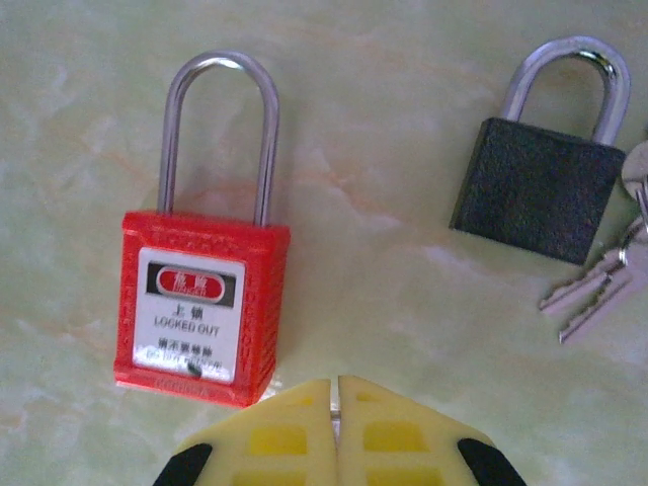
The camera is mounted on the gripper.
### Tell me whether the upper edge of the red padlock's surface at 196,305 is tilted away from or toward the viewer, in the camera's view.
Toward the viewer.

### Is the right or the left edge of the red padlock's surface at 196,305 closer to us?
The right edge.

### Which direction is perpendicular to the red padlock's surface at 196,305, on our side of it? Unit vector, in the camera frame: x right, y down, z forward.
(-0.13, 0.11, -0.99)

